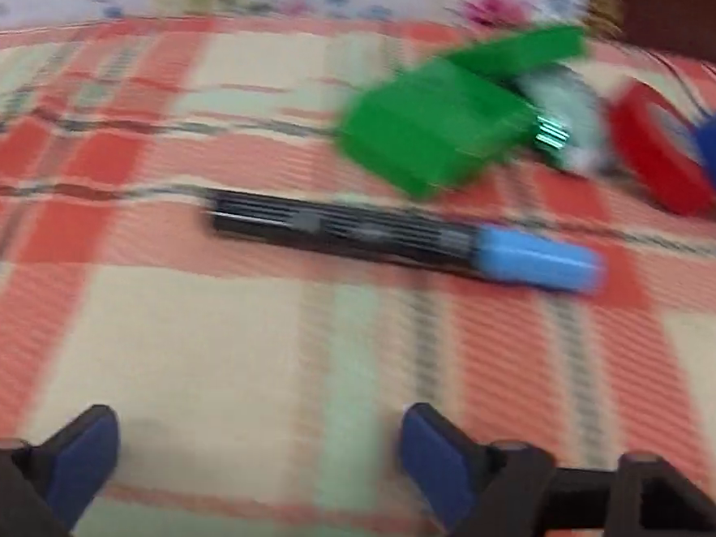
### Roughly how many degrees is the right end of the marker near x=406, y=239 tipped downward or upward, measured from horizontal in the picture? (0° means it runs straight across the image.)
9° down.

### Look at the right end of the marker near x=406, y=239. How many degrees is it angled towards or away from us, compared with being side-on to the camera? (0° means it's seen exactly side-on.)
1° towards.

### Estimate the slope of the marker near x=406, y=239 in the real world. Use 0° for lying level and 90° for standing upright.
3°.

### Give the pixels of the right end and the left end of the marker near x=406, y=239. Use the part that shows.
x=602, y=273 and x=208, y=209

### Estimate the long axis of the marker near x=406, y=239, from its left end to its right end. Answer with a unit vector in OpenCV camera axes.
[0.98, 0.16, -0.09]

